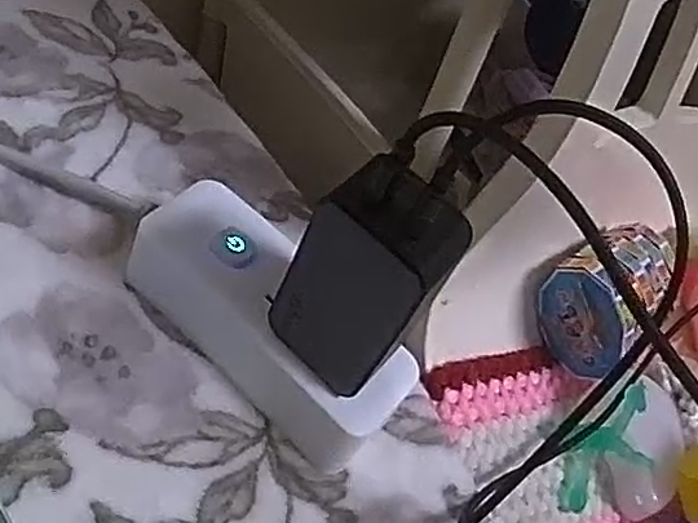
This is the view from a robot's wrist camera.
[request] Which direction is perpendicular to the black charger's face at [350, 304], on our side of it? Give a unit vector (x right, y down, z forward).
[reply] (-0.50, 0.48, -0.72)
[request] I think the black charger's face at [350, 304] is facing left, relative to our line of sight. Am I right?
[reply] Yes.
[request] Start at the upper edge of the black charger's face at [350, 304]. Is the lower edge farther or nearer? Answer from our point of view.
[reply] Farther.
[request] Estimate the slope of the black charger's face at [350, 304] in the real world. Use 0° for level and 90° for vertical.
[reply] 87 degrees.
